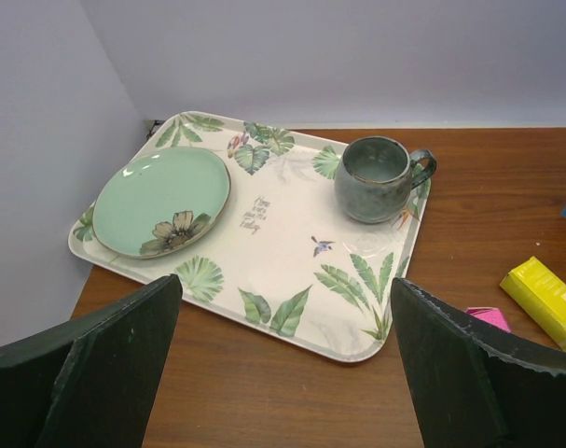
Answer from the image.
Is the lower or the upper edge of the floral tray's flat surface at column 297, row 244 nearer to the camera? lower
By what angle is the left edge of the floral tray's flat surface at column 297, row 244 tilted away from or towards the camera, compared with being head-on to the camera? away by 6 deg
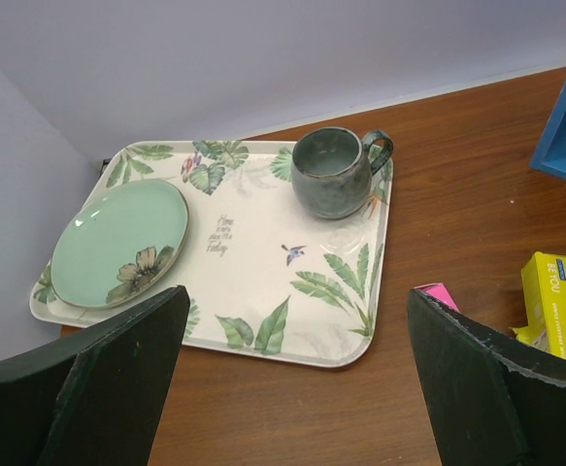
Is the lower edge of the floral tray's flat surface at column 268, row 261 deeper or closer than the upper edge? closer
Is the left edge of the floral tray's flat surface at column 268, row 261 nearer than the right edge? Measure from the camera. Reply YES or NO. NO
